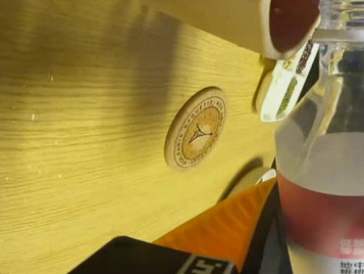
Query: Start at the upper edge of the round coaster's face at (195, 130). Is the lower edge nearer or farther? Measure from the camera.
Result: Farther
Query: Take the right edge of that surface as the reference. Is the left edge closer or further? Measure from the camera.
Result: Closer
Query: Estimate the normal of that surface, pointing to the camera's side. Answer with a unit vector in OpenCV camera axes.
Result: [0.75, 0.34, -0.56]
